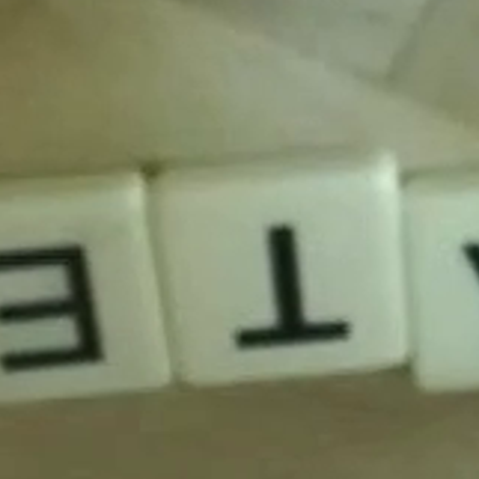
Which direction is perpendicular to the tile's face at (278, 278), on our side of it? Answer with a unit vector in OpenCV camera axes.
(0.06, 0.47, -0.88)

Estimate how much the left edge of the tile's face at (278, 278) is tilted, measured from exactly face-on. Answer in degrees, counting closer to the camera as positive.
5

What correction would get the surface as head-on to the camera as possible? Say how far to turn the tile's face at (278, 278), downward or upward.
turn it up by 29°

